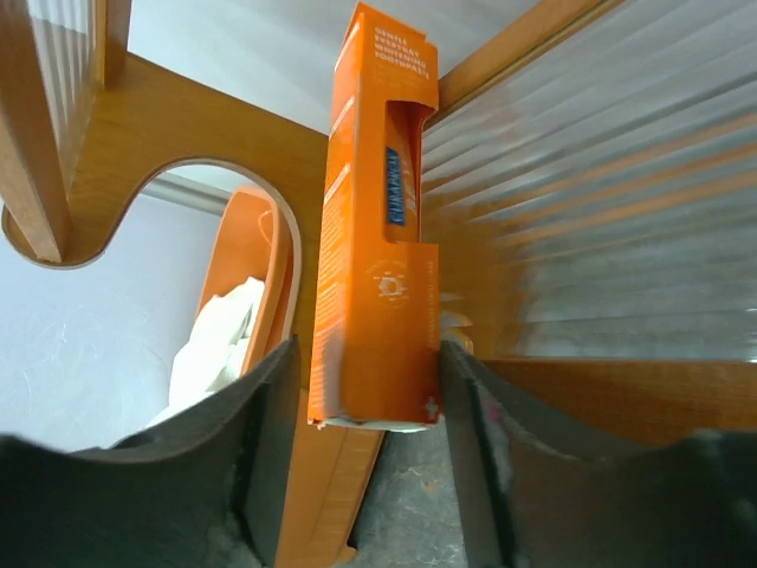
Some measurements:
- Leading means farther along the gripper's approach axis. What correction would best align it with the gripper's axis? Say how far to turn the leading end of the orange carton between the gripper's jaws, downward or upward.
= turn it 22° downward
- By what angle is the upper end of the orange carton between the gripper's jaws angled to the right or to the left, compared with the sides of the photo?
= 2° to the right
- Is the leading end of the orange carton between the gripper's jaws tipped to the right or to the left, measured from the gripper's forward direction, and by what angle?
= 2° to the right
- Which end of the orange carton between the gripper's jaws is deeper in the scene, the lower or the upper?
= the upper end
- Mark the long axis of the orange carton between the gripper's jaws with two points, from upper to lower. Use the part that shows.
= <384, 4> and <372, 428>
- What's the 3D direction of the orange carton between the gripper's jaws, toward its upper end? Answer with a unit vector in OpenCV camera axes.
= x=0.03, y=-0.95, z=0.32
